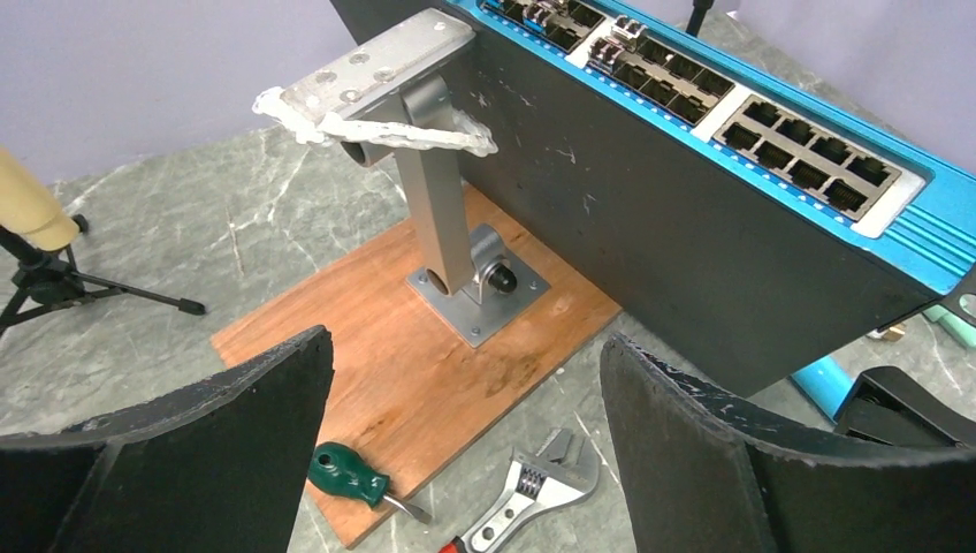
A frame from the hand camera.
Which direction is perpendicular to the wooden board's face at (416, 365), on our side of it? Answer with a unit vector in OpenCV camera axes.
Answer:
x=0.03, y=-0.57, z=-0.82
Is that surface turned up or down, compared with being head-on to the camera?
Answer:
up
